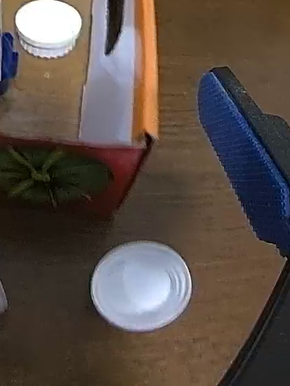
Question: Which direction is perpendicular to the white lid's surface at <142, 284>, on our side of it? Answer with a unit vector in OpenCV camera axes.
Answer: (0.18, -0.40, -0.90)

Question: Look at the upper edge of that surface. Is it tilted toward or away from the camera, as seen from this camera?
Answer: Away.

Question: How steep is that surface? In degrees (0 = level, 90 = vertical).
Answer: 3°.

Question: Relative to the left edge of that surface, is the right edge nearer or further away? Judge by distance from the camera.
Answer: Further away.

